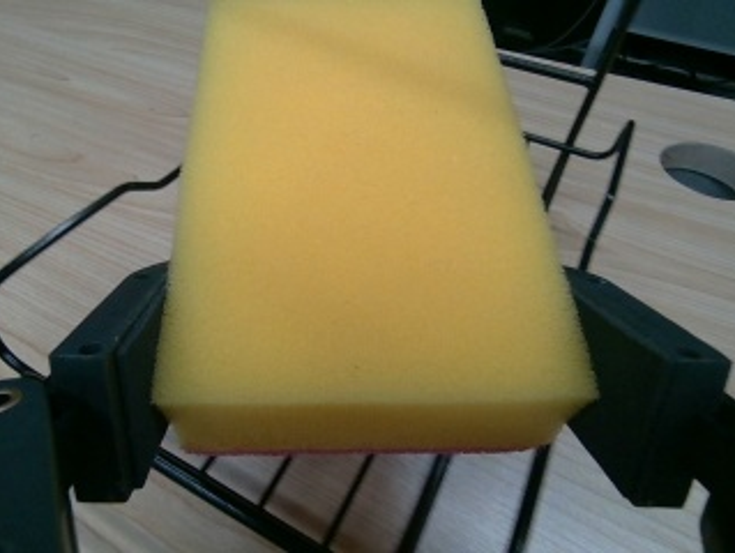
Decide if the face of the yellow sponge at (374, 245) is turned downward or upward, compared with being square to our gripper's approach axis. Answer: up
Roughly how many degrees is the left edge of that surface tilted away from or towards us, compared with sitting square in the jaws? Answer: 1° towards
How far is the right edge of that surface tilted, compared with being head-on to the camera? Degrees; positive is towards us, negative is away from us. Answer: -8
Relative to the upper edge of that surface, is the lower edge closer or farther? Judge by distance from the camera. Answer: closer
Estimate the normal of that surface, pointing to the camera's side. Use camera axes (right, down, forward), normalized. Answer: (0.11, -0.46, -0.88)
